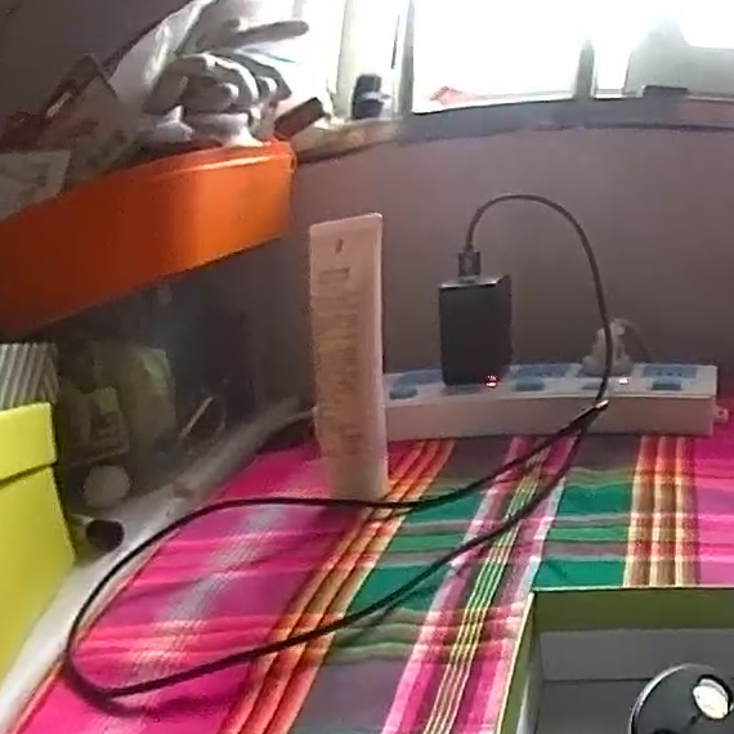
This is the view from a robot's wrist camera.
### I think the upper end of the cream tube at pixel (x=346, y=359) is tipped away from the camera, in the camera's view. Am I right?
No.

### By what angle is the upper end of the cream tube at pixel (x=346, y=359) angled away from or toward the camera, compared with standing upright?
4 degrees away from the camera.

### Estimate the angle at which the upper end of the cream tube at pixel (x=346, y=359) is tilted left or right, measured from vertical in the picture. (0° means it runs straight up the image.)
1 degree left.

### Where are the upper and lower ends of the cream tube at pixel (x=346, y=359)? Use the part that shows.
(x=348, y=217) and (x=355, y=502)

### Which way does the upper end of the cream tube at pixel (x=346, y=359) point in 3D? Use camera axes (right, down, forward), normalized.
[-0.09, -0.98, -0.15]

